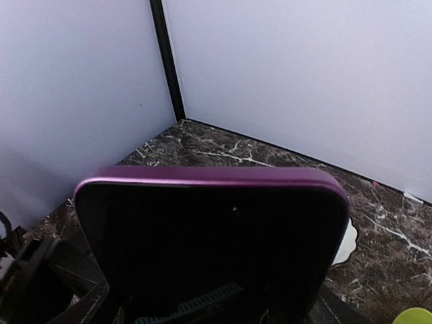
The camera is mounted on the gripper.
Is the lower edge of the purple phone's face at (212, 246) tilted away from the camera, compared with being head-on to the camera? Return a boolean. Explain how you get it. Normal (right, down, forward): (-0.06, 0.36, -0.93)
Result: True
